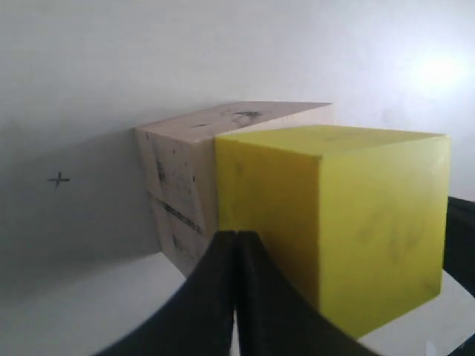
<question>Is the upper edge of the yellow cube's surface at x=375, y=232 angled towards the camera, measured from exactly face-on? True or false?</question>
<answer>true</answer>
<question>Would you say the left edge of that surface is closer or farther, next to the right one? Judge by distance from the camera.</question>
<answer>closer</answer>
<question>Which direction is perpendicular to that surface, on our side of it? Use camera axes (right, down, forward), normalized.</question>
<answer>(0.51, 0.16, -0.85)</answer>
